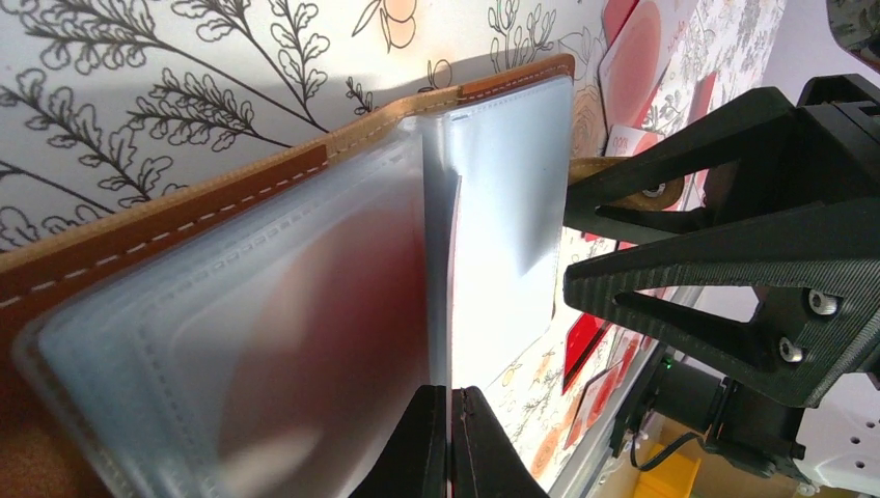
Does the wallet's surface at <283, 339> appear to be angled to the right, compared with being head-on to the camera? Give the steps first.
Normal (right, down, forward): [0.81, 0.19, -0.55]
Result: Yes.
